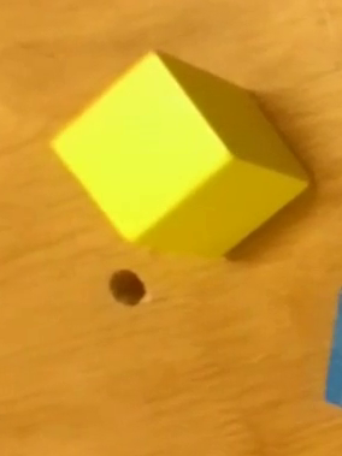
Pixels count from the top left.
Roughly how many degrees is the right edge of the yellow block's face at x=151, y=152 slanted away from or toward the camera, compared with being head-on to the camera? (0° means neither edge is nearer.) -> 38° toward.
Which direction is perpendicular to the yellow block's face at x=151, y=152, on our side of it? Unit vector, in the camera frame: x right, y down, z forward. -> [-0.60, 0.02, -0.80]
